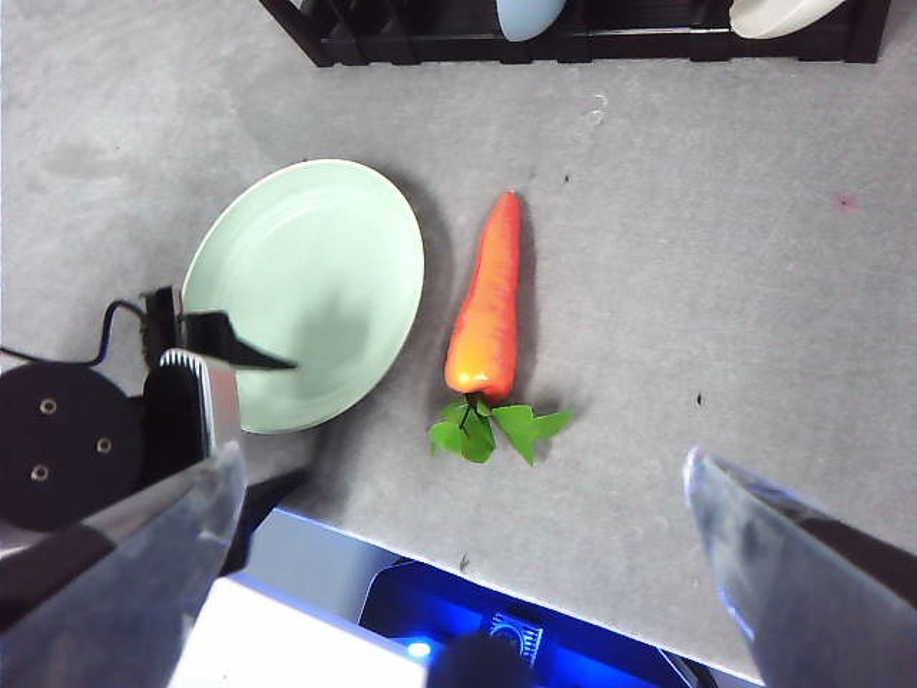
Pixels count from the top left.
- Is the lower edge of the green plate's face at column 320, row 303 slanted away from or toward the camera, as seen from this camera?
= Toward.
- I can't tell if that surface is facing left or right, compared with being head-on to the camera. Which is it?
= Left.
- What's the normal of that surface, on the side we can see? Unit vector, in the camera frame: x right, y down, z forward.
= x=-0.38, y=-0.26, z=-0.89
